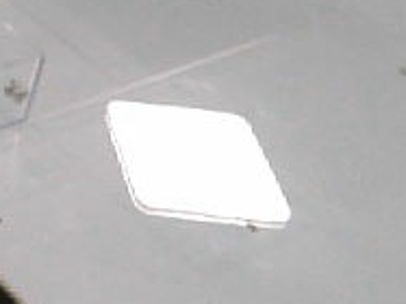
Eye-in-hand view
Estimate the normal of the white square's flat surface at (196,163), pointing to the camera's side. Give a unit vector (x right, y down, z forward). (0.30, -0.76, -0.57)
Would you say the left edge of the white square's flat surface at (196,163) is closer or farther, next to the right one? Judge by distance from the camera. Closer
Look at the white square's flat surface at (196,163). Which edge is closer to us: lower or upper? The lower edge
